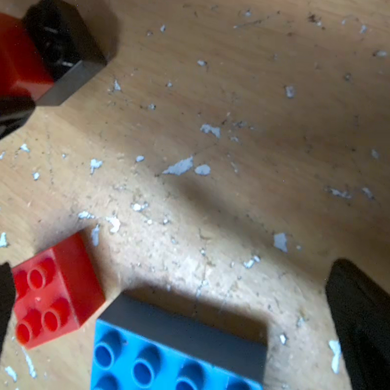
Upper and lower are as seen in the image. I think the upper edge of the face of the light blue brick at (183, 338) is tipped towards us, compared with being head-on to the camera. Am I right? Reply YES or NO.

NO

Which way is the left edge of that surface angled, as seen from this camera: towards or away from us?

Towards

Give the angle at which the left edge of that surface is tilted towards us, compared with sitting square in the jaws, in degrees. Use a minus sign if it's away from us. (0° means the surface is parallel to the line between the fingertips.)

5

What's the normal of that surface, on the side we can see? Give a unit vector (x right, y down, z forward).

(0.10, -0.95, -0.28)

